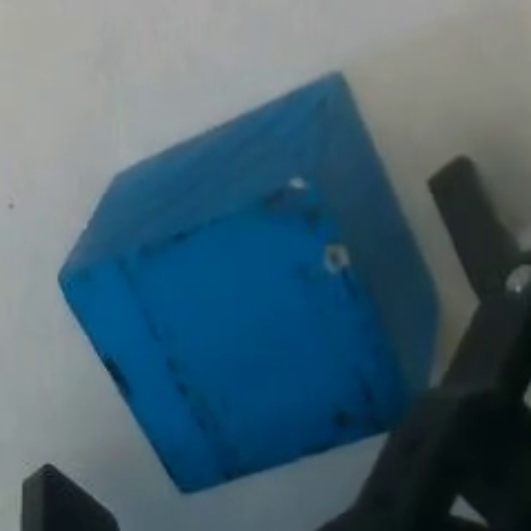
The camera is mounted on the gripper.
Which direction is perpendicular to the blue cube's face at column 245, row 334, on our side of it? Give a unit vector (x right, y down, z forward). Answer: x=-0.17, y=0.44, z=-0.88
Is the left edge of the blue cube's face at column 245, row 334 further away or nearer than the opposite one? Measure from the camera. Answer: further away
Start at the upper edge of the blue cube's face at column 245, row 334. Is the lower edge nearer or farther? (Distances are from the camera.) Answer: farther
